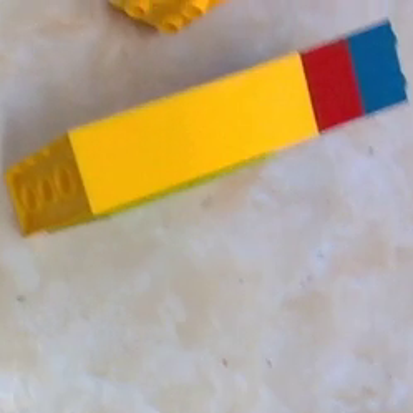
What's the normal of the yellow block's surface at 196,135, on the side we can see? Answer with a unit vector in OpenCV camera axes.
x=0.56, y=-0.15, z=-0.82
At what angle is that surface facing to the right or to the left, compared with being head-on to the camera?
34° right.
